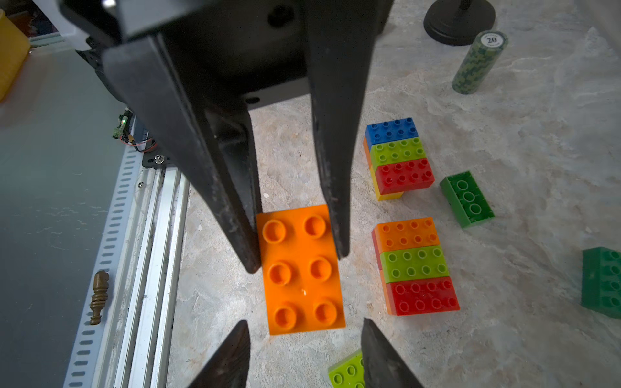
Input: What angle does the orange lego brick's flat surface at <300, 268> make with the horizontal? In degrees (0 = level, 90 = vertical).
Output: 20°.
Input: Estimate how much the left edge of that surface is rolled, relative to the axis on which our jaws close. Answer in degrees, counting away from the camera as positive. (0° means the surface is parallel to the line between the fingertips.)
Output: 3
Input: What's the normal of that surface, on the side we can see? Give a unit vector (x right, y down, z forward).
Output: x=-0.02, y=-0.11, z=-0.99
